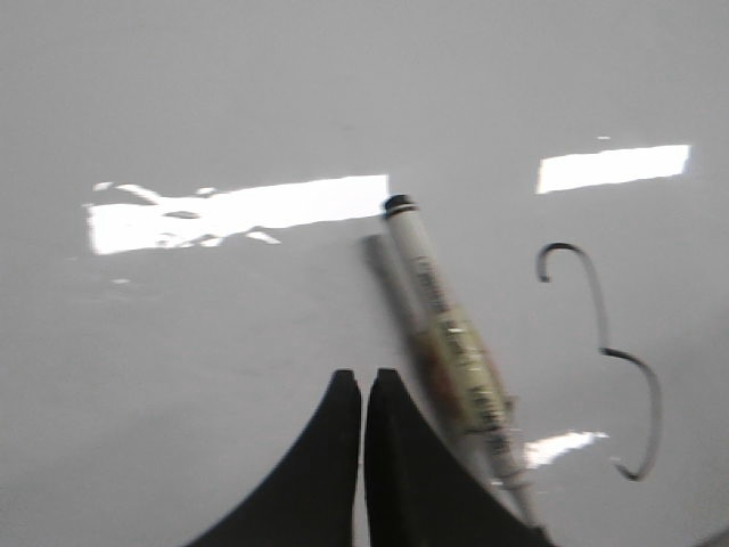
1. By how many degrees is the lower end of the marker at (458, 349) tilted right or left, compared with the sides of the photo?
Right by 23°
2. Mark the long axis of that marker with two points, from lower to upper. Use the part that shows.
(535, 527) and (393, 196)
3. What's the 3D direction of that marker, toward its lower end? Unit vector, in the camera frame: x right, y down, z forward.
x=0.35, y=0.90, z=-0.25
